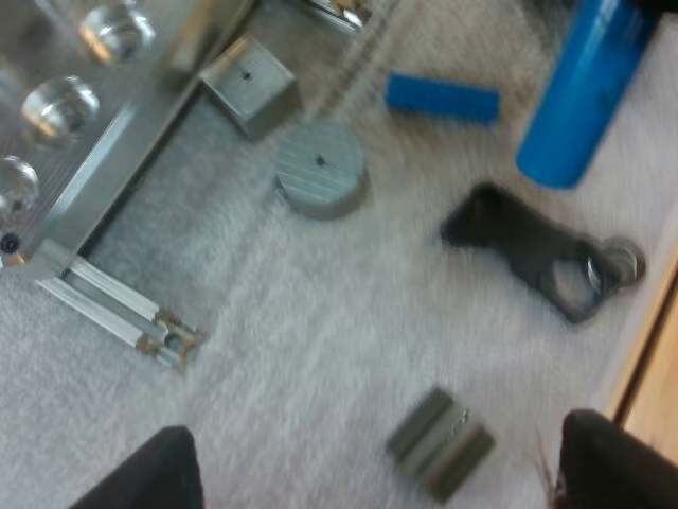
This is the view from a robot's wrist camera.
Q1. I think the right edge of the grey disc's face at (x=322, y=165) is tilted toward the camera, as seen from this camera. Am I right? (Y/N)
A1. Y

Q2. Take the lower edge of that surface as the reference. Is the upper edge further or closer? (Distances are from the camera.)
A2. Further.

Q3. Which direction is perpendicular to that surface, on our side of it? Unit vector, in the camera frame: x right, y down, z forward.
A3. (-0.12, -0.24, -0.96)

